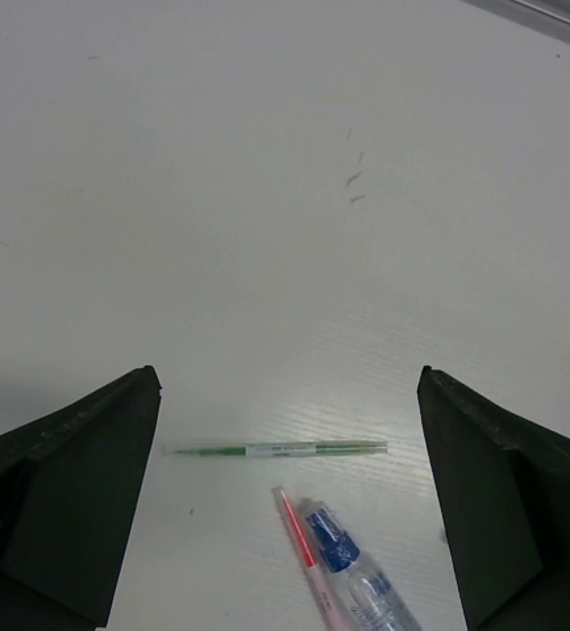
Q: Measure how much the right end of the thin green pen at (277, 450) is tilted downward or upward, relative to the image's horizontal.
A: 1 degree up
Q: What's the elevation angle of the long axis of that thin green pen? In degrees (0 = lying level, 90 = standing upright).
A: 0 degrees
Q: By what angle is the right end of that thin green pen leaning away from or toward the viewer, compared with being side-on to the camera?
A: 8 degrees away
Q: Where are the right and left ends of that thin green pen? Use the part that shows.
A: (387, 447) and (165, 452)
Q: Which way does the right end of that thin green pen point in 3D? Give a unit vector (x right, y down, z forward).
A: (0.99, 0.02, 0.14)
